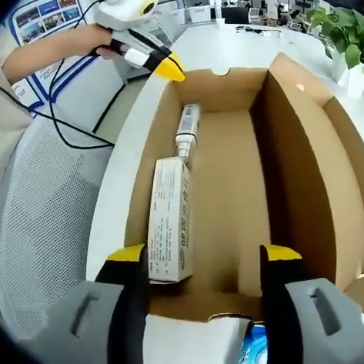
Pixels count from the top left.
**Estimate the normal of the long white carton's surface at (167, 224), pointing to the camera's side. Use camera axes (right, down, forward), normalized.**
(-0.22, -0.45, -0.87)

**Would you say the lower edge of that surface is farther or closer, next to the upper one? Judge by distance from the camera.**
closer

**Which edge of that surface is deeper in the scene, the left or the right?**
left

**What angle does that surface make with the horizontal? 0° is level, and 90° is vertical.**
1°

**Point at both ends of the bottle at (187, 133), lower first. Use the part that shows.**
(181, 163) and (194, 103)

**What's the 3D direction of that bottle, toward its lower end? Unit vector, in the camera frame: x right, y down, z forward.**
(-0.16, 0.92, -0.35)

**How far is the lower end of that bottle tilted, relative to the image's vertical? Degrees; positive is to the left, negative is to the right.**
12

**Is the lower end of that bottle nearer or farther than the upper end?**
nearer

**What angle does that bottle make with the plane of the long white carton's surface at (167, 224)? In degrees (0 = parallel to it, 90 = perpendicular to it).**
4°

